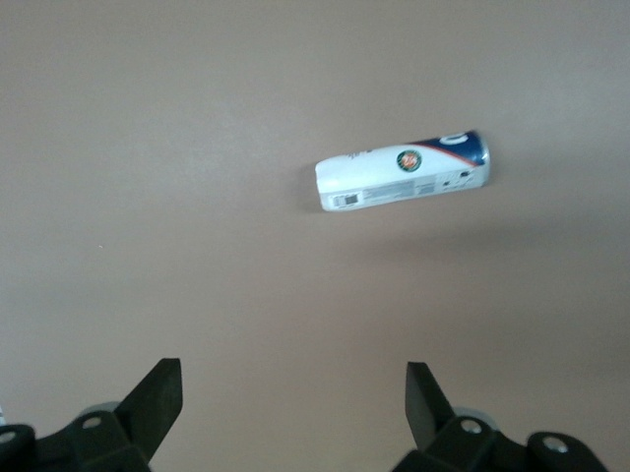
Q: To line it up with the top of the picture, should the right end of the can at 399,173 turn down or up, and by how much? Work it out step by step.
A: Ends: right 489,156; left 317,188
Result: Turn it 11° down
